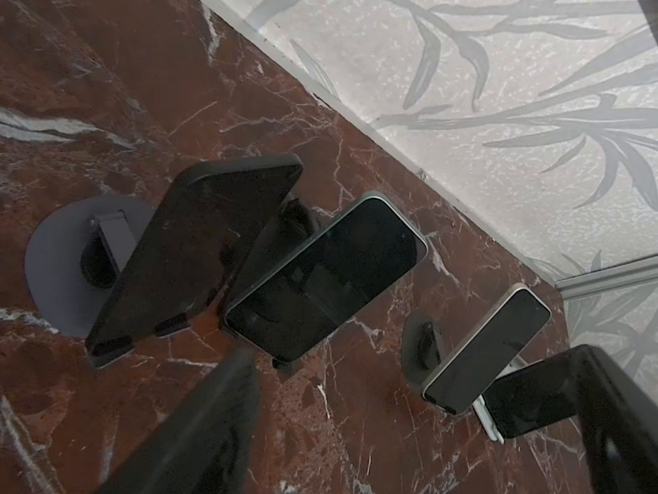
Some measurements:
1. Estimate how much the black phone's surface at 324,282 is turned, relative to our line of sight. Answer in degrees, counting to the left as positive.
-2
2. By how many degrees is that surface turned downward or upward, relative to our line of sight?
Down by 42°.
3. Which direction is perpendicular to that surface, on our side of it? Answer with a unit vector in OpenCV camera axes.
[0.03, 0.62, -0.79]
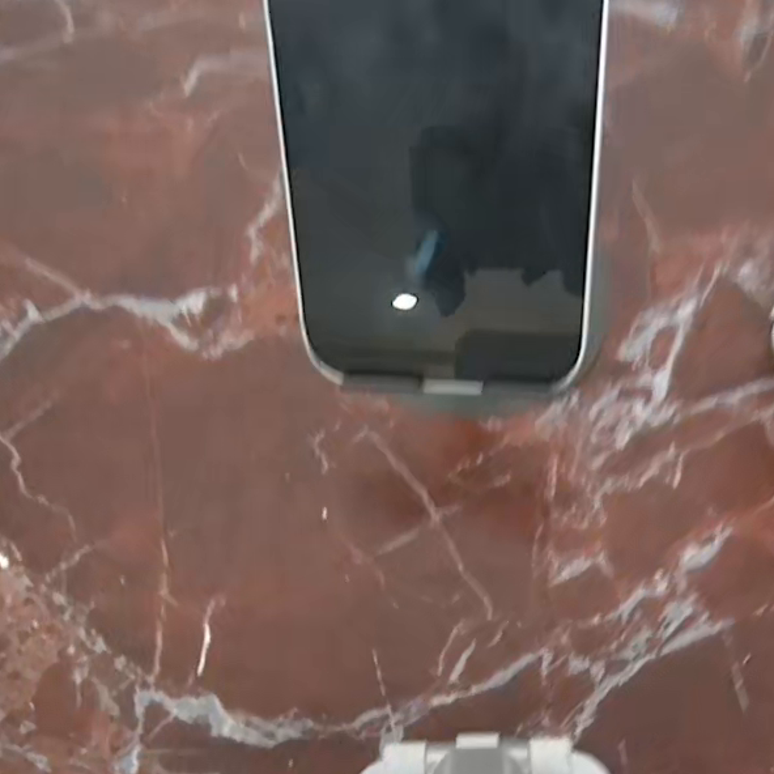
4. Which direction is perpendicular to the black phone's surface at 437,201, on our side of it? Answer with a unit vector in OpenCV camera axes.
[-0.15, 0.31, -0.94]
